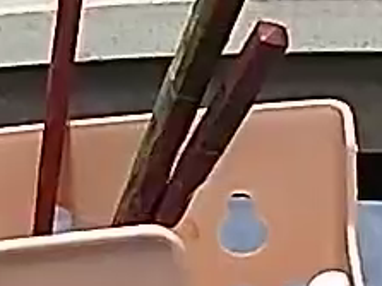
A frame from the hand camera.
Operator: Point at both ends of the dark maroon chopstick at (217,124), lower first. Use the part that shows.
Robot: (159,226) and (276,23)
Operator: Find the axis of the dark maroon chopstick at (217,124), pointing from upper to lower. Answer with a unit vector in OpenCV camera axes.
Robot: (-0.33, 0.61, 0.72)
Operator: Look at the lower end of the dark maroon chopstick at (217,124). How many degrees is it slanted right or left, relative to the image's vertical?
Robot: 30° left
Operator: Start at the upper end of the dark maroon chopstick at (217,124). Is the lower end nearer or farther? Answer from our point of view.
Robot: farther
